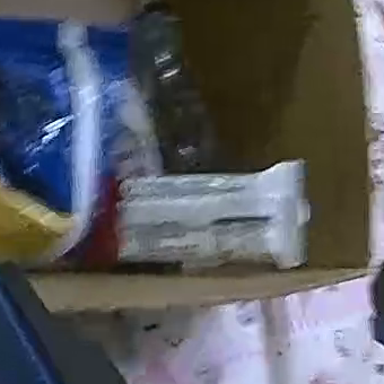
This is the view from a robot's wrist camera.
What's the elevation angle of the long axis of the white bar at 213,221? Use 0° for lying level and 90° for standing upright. 42 degrees.
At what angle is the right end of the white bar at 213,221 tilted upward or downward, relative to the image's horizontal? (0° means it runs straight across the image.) 0 degrees.
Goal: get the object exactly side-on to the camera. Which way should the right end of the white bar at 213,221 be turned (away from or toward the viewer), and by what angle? Turn it toward the viewer by 5 degrees.
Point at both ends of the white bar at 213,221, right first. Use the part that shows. 309,220 and 115,221
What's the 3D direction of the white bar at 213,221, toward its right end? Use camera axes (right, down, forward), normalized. (1.00, 0.01, 0.05)
